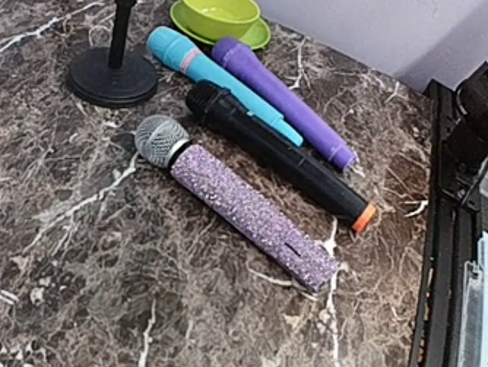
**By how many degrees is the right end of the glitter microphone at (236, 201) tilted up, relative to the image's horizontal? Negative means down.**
-39

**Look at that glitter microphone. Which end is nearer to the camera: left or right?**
Right

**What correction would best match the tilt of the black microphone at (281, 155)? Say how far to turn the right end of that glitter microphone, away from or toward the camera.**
Turn it away from the camera by 2°

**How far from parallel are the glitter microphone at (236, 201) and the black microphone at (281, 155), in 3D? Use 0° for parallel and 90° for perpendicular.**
3°

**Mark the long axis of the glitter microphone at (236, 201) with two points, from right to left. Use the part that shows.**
(330, 279) and (139, 126)

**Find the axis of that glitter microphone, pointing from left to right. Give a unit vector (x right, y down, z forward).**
x=0.77, y=0.60, z=-0.20

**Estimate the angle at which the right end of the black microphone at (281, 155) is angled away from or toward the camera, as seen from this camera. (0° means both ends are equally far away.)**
Toward by 8°

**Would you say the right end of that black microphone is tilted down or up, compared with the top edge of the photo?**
Down

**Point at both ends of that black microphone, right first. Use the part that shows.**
(368, 224) and (191, 90)

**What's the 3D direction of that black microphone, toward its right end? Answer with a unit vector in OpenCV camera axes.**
x=0.78, y=0.60, z=-0.16

